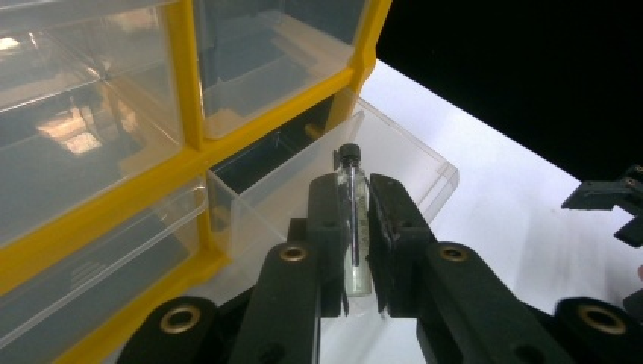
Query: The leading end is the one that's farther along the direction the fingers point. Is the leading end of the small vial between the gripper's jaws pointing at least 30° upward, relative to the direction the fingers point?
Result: Yes.
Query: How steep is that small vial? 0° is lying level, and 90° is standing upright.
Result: 14°.
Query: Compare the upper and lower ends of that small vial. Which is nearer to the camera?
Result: Lower.
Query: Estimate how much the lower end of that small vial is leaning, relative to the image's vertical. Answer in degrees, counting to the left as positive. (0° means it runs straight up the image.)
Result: -4
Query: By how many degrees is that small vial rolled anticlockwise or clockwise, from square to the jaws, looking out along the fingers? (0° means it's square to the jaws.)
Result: Anticlockwise by 3°.
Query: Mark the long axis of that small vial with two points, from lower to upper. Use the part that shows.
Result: (360, 296) and (349, 144)
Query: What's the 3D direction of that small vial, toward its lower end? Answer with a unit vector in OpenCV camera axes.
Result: [0.03, 0.91, -0.40]
